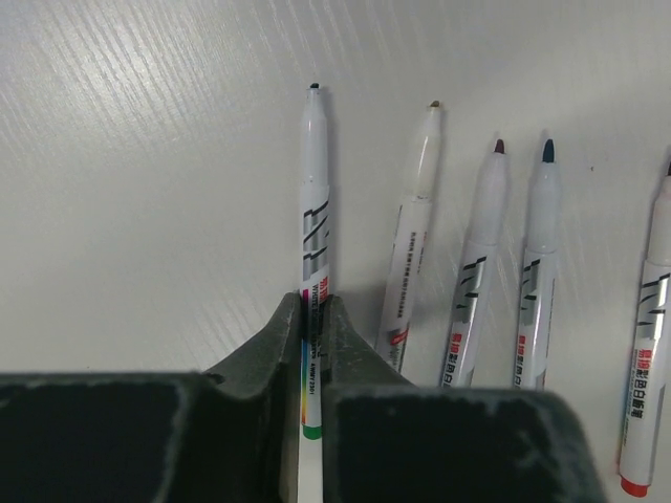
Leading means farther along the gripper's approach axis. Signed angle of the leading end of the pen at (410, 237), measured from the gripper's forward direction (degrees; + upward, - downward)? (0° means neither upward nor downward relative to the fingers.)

58

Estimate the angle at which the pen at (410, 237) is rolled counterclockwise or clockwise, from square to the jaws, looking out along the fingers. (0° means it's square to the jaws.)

CW by 8°

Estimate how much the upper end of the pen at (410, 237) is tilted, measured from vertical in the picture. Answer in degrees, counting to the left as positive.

-10

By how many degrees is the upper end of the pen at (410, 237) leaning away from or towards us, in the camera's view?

towards by 15°

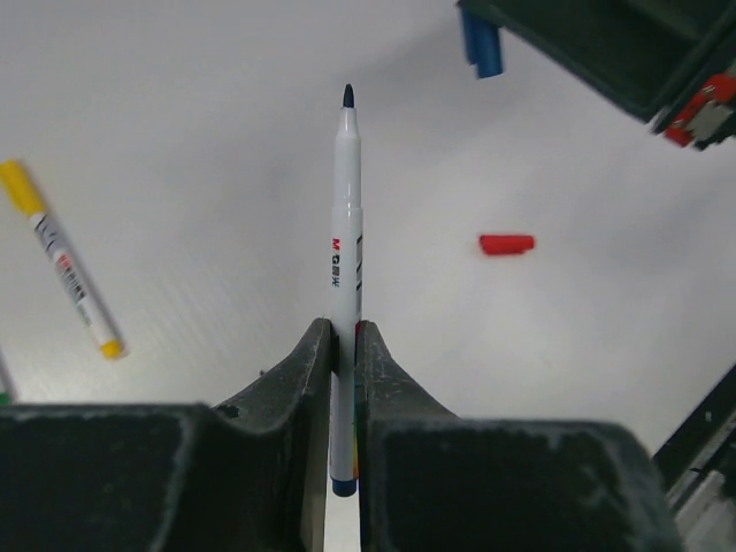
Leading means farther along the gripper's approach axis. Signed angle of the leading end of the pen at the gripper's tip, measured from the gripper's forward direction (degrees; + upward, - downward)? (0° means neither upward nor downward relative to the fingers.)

46

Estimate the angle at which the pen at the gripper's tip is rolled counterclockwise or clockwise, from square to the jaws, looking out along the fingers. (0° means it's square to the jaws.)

CW by 2°

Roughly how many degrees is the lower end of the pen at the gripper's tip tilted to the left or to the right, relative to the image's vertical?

left by 1°

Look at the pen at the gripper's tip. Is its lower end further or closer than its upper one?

further

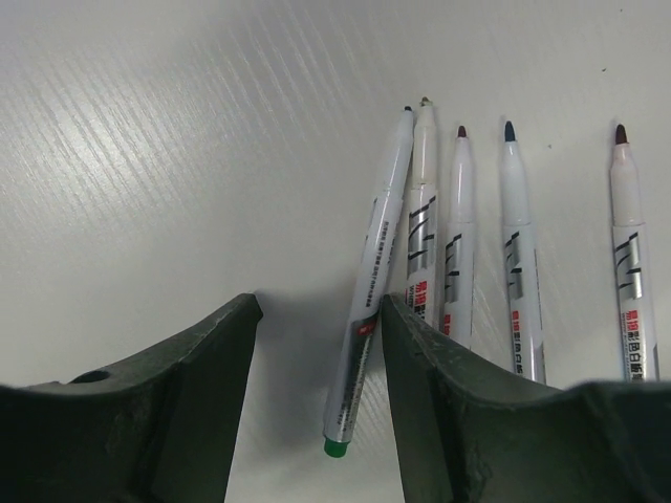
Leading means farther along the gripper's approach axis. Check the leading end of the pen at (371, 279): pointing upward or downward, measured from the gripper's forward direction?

up

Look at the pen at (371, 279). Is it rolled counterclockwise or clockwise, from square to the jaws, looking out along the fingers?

CW

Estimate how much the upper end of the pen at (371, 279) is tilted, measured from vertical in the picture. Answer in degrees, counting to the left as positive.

-12

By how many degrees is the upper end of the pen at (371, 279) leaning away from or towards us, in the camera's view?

towards by 8°

